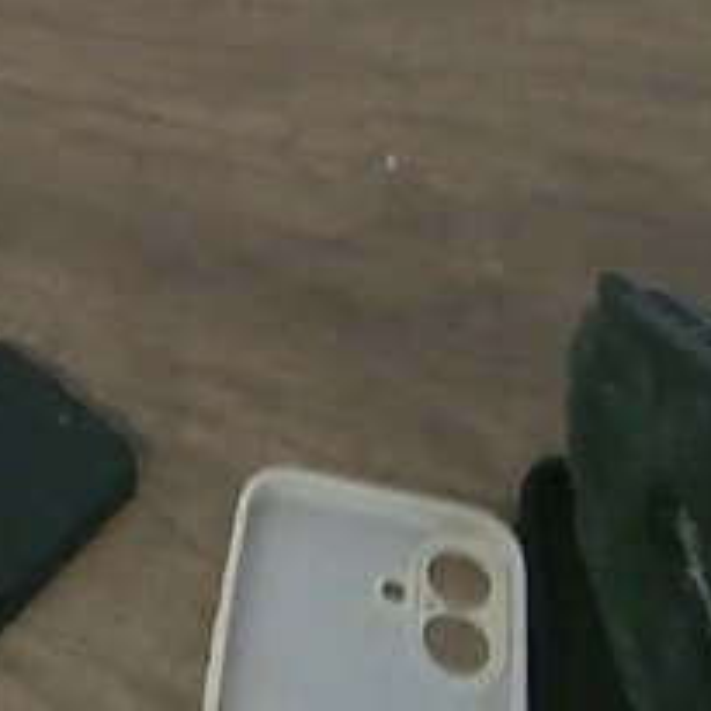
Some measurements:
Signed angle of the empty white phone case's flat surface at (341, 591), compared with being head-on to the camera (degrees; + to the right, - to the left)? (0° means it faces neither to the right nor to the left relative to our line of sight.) 5
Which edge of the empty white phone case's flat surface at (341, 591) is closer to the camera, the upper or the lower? lower
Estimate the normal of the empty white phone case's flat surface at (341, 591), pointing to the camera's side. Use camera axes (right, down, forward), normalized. [0.09, -0.59, -0.80]
